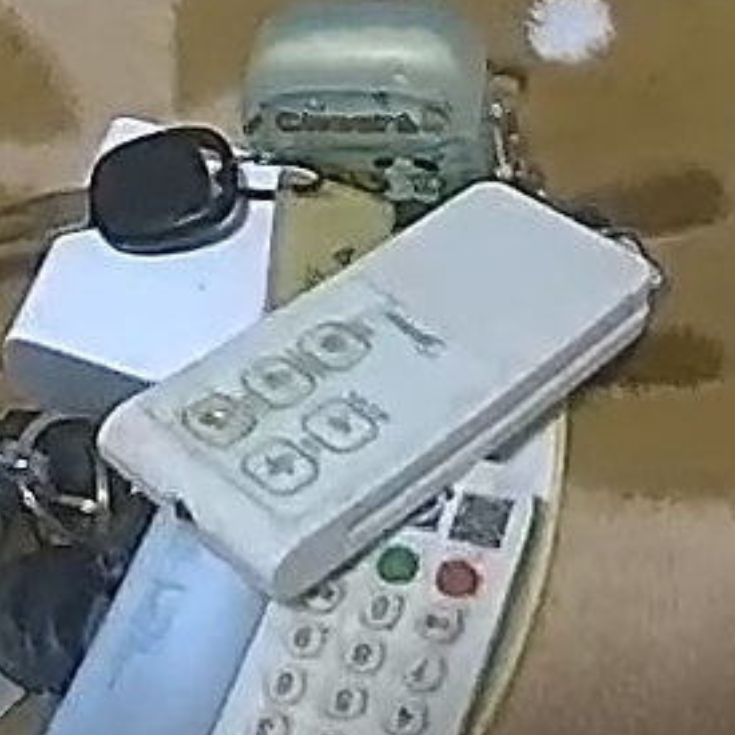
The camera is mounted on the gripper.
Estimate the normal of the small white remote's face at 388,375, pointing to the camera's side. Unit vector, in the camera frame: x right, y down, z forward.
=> [0.02, -0.71, -0.70]
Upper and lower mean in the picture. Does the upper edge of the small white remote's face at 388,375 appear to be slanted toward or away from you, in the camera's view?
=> away from me
